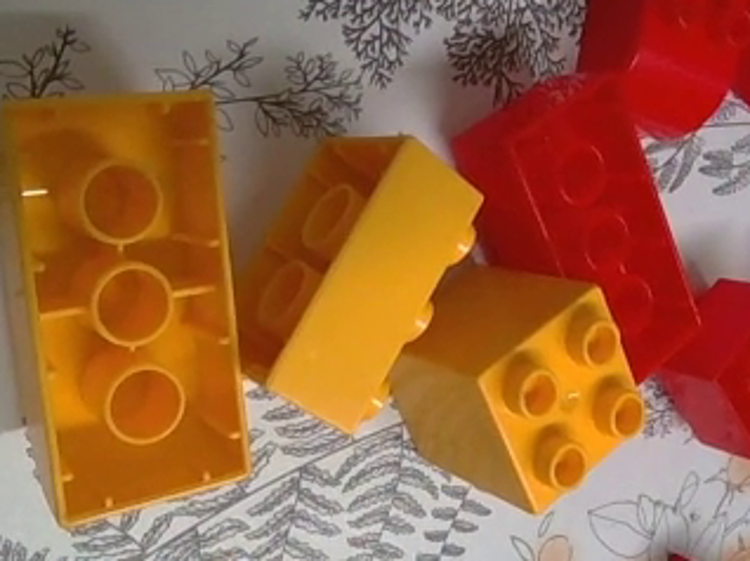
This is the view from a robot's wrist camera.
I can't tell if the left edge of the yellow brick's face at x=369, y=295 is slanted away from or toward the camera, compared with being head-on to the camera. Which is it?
Toward

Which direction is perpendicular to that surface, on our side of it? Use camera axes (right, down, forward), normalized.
[0.50, 0.12, -0.86]

